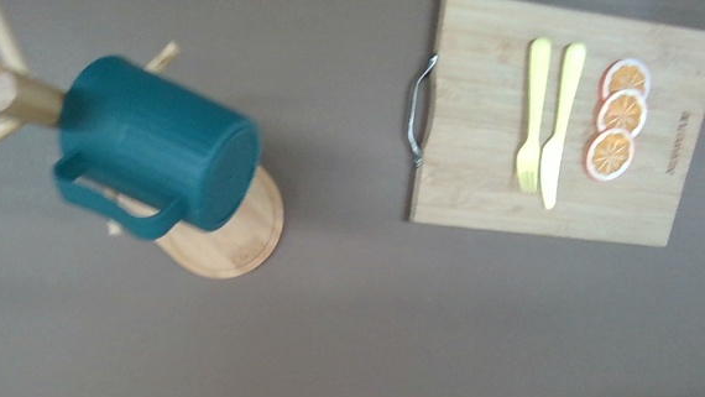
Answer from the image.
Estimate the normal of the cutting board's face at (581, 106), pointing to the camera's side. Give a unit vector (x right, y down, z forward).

x=0.21, y=0.04, z=-0.98

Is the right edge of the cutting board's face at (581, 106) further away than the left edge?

yes

